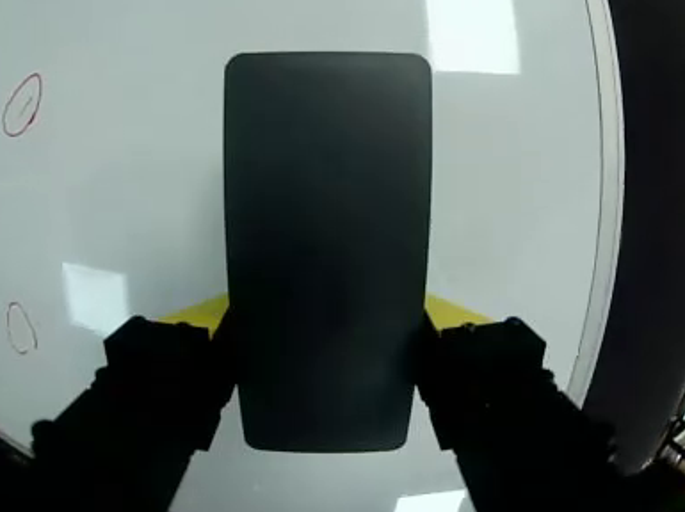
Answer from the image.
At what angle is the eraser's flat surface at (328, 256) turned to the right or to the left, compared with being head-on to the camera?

0 degrees

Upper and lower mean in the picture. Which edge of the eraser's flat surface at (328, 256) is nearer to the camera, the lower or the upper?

Upper

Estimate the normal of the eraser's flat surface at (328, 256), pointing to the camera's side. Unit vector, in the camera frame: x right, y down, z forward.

[0.04, 0.30, -0.95]

